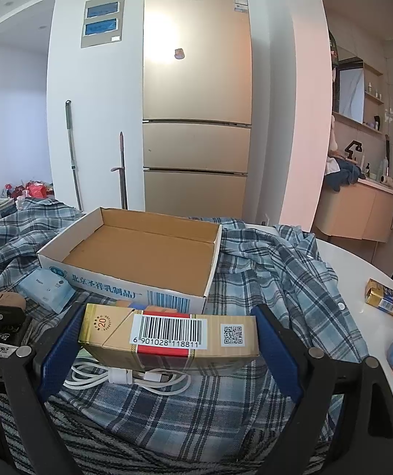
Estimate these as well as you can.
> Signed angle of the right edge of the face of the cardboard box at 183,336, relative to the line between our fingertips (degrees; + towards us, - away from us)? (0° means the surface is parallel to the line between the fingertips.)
-1
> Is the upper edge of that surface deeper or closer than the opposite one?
deeper
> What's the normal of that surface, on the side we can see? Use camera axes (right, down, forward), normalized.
(0.12, -0.71, -0.69)
